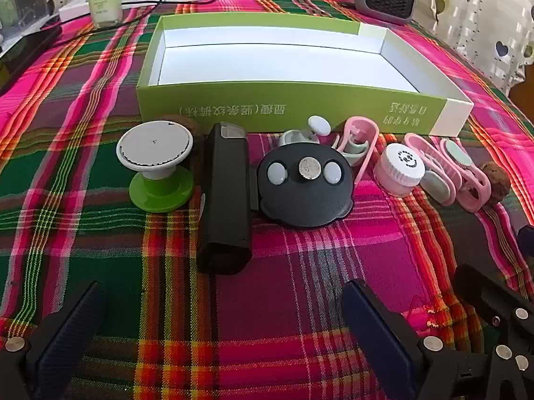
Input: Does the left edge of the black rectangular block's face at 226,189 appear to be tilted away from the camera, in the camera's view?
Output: No
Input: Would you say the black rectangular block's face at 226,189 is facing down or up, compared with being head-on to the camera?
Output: Up
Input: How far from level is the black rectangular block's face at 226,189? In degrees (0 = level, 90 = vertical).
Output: 12 degrees
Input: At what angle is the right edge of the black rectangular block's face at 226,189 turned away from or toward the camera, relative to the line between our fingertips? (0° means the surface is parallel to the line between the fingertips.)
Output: Away by 10 degrees
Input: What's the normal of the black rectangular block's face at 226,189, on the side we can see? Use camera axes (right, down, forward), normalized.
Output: [0.31, -0.58, -0.75]
